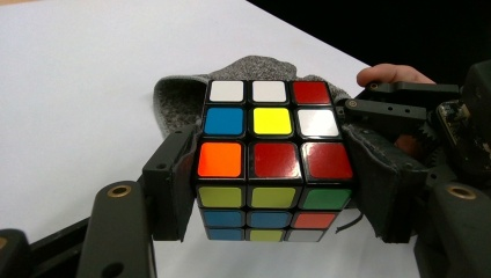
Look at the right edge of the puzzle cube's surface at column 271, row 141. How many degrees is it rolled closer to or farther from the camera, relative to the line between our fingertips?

Farther by 1°.

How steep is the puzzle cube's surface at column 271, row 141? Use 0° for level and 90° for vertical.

15°.

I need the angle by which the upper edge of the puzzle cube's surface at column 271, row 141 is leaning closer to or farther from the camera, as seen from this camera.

Farther by 37°.

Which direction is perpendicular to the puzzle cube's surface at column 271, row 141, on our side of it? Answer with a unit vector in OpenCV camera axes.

x=0.02, y=-0.61, z=-0.80

